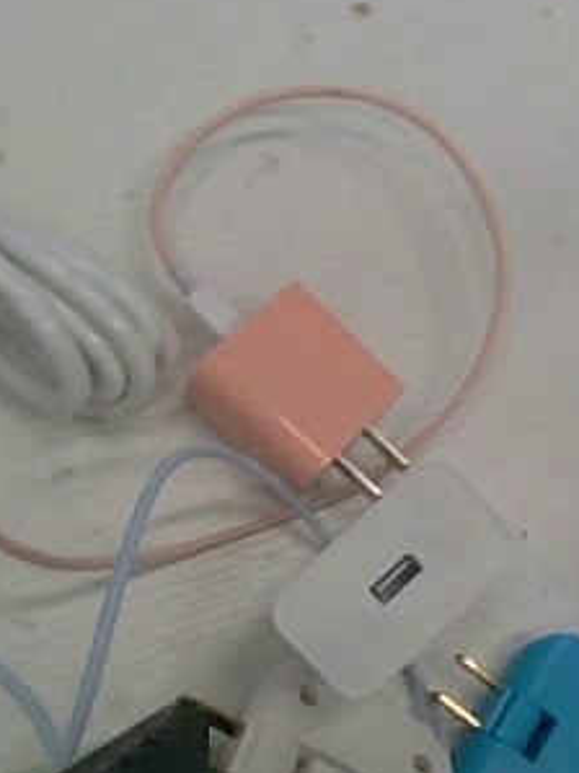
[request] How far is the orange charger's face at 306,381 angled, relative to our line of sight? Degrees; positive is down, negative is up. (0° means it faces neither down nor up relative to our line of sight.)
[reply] -22
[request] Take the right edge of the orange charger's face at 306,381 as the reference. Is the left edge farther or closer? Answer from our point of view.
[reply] closer
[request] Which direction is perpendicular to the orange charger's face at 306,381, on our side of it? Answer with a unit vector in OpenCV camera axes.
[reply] [0.20, -0.37, -0.91]
